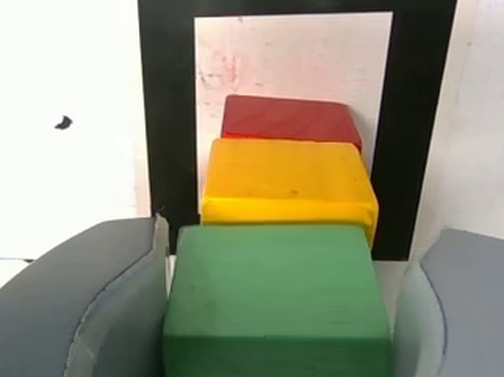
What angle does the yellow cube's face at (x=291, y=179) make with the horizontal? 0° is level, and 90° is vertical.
88°.
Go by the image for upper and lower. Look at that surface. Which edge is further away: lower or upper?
The upper edge.
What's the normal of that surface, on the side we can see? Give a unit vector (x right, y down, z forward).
(0.05, -0.90, -0.43)
